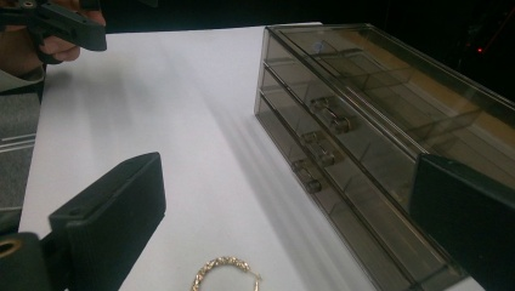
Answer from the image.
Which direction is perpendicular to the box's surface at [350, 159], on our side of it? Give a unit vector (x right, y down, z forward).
(-0.90, 0.20, -0.39)
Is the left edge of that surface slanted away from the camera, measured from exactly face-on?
yes
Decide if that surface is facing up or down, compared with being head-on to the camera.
down
